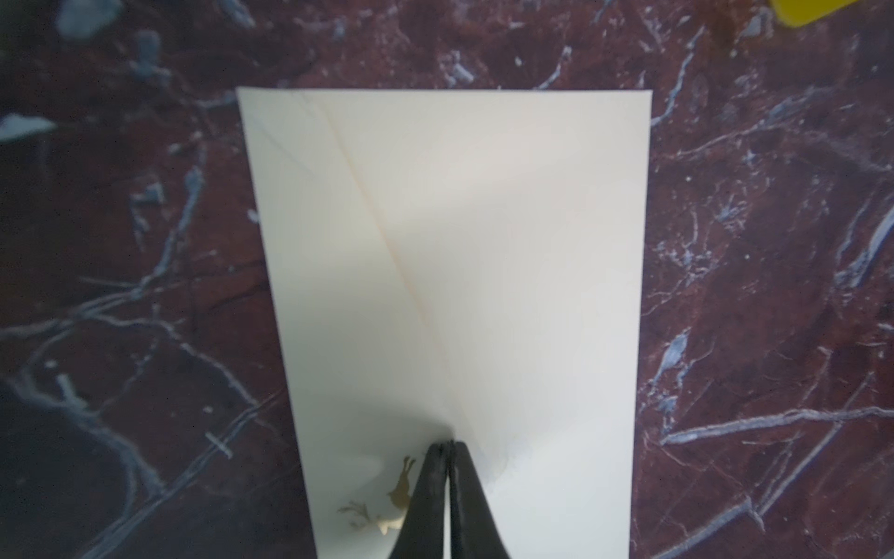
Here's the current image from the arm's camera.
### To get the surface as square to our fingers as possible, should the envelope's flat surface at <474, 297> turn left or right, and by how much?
Turn it 12° left

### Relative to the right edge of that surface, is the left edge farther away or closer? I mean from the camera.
Closer

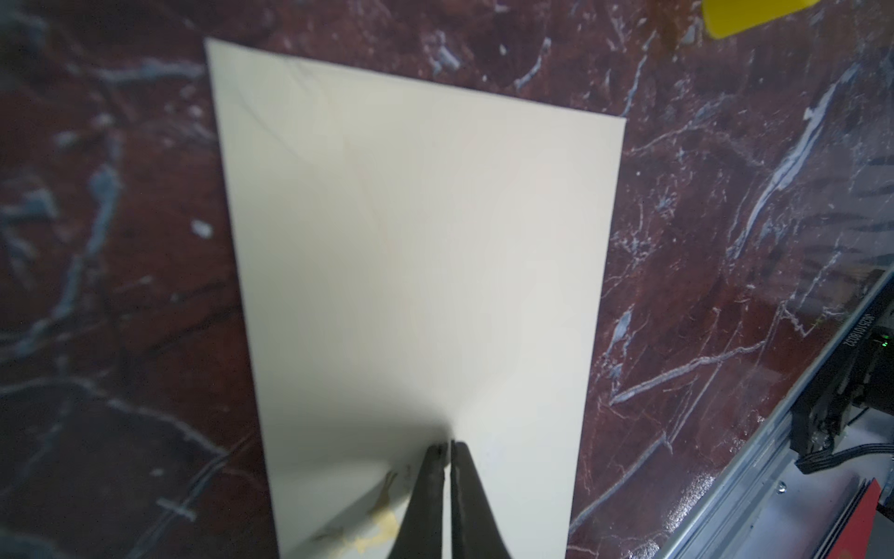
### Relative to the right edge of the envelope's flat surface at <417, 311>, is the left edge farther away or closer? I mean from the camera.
Closer

